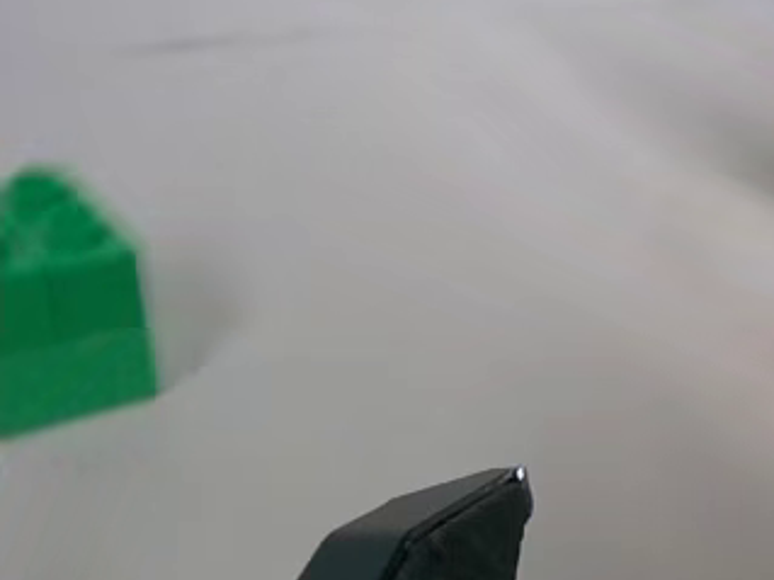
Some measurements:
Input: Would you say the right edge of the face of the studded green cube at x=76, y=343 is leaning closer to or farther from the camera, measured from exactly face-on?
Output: Farther
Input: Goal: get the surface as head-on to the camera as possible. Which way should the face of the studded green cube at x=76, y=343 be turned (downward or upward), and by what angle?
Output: Turn it 32 degrees up
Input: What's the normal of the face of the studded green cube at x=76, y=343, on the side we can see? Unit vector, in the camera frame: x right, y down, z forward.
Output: x=0.45, y=0.47, z=-0.76
